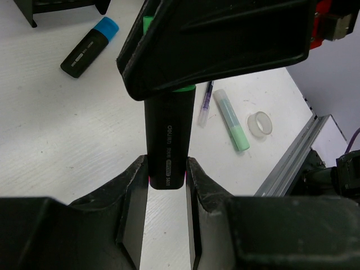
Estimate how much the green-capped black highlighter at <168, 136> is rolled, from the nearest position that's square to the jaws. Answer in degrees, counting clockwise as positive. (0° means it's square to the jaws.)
3
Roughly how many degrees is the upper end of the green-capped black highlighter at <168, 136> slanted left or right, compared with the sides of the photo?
Right by 2°
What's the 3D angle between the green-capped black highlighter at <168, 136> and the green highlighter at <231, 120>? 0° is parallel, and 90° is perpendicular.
43°
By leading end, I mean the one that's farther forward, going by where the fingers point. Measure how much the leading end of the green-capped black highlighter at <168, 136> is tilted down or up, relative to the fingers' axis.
Up by 67°
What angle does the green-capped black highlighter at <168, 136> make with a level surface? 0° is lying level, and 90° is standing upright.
41°
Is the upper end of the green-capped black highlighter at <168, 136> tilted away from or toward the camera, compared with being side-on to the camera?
Toward the camera
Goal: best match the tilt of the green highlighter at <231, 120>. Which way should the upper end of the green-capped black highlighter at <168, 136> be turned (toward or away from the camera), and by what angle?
Turn it away from the camera by 37°
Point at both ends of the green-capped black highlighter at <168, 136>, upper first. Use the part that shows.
<170, 83> and <166, 189>
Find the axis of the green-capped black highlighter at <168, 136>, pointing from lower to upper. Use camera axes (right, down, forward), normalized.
x=0.06, y=-0.89, z=-0.46
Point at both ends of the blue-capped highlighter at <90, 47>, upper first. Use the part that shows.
<114, 21> and <67, 73>
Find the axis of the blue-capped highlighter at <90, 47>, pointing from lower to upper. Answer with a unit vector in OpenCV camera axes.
x=0.37, y=-0.80, z=0.47
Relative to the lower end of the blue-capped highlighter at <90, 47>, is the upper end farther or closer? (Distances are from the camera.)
Farther
